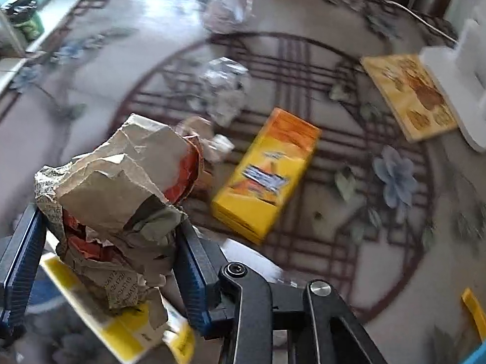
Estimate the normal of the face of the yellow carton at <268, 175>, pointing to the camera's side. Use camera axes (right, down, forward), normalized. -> x=0.10, y=-0.46, z=-0.88
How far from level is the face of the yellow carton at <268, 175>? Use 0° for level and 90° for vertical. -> 1 degree
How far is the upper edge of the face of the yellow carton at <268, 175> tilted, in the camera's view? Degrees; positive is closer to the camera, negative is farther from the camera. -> -29
